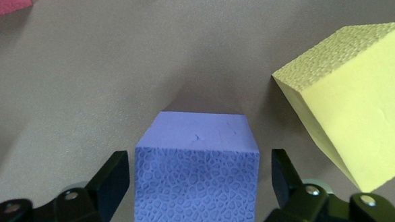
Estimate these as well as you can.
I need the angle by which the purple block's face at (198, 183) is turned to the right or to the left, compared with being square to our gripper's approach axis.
1° to the left
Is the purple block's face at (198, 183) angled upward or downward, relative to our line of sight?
Downward
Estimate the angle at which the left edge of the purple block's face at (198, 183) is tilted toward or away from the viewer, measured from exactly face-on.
5° away from the viewer
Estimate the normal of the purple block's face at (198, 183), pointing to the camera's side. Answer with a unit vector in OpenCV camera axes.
x=-0.08, y=0.27, z=-0.96
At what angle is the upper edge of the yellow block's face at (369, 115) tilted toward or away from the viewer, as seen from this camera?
18° toward the viewer
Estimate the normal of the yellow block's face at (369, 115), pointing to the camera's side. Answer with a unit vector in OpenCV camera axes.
x=-0.09, y=0.27, z=-0.96
